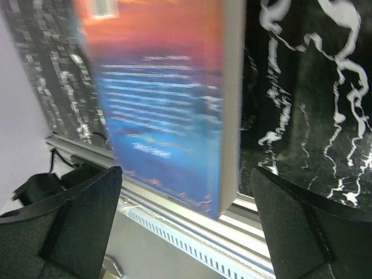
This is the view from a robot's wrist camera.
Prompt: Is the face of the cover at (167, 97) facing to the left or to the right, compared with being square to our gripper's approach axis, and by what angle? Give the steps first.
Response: Normal (right, down, forward): x=-0.60, y=0.35, z=-0.72
Fingers: x=0.00, y=-0.76, z=0.65
Result: To the left by 39°.

